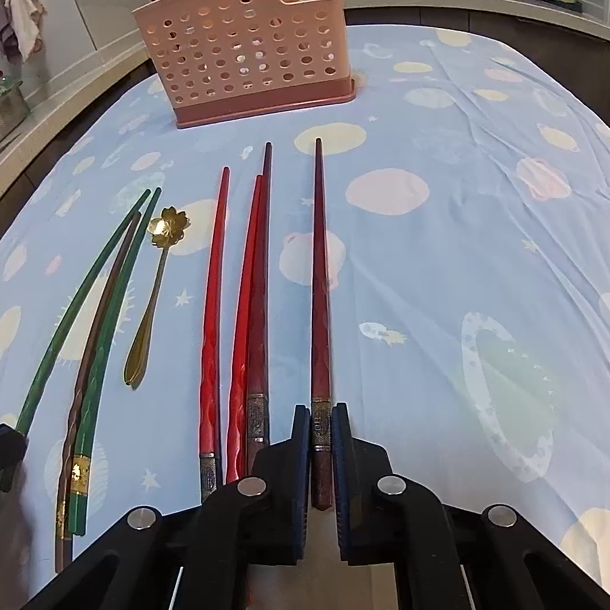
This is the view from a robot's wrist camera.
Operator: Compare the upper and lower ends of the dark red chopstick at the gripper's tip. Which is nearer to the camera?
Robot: Lower
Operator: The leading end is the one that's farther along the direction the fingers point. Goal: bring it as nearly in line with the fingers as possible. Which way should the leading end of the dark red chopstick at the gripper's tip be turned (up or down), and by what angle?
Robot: Turn it 41 deg down
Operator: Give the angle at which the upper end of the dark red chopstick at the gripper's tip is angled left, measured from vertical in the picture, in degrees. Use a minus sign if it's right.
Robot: 1
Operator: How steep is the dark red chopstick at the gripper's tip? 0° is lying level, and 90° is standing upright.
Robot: 3 deg
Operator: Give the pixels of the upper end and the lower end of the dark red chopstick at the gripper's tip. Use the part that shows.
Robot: (319,138) and (322,510)
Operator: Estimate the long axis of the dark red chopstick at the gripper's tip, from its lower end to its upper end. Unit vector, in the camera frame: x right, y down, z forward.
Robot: (0.02, -0.79, 0.61)
